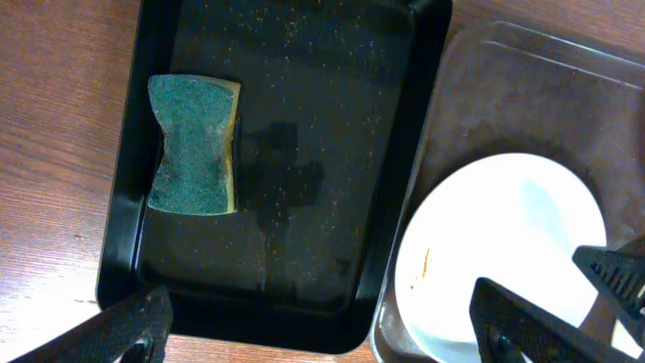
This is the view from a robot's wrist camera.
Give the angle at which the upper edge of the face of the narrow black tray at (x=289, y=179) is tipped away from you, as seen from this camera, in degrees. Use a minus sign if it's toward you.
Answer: -7
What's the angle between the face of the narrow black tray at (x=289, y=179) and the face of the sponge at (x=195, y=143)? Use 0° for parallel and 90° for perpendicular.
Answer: 6°
